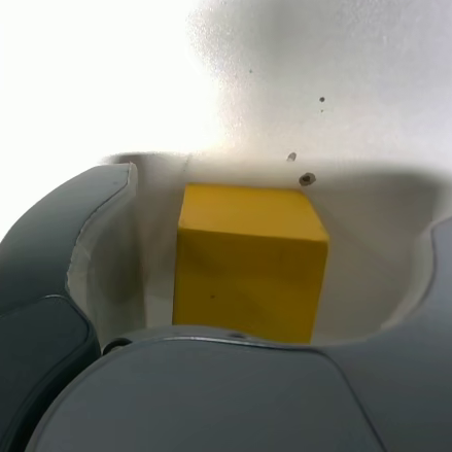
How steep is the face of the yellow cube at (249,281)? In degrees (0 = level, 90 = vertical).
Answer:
5 degrees
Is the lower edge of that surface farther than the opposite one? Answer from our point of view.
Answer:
Yes
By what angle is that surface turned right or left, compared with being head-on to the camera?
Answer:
6 degrees right
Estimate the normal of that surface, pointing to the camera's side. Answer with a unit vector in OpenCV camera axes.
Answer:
x=0.05, y=0.34, z=-0.94
